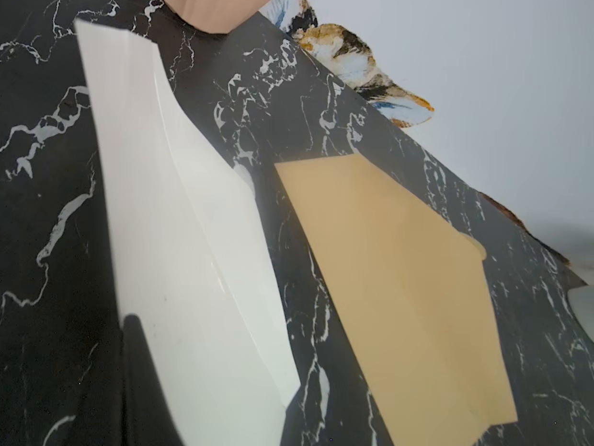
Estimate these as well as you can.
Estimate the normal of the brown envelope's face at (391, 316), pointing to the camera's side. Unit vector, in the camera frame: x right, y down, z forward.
x=0.72, y=-0.29, z=-0.63

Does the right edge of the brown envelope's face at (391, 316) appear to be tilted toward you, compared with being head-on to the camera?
No

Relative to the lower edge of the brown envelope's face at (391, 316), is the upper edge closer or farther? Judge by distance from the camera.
Farther

